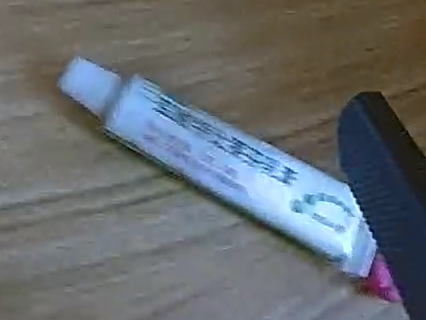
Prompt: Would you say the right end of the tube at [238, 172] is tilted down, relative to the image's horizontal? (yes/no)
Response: yes

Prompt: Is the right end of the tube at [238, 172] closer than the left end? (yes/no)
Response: no

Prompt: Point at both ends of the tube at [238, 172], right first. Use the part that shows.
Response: [413, 269] and [67, 65]

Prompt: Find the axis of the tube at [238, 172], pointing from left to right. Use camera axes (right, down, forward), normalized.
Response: [0.83, 0.52, 0.20]

